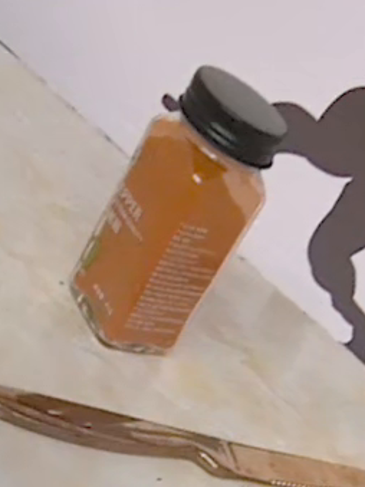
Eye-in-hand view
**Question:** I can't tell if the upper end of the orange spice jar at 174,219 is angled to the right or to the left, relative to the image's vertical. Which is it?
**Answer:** Right.

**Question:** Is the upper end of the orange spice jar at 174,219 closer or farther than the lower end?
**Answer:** Closer.

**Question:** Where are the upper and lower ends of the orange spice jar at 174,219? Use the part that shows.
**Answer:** 247,84 and 107,344

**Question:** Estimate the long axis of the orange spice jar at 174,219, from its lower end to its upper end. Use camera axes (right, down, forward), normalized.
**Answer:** x=0.49, y=-0.80, z=-0.35

